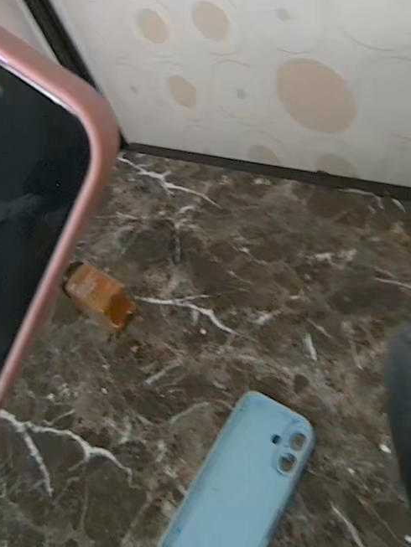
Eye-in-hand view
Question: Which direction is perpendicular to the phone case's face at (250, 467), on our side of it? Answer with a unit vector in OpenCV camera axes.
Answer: [-0.38, -0.64, -0.67]

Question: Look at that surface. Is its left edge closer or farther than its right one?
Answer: farther

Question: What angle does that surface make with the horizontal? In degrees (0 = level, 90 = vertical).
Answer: 0°

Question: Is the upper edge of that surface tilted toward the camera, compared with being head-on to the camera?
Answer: no

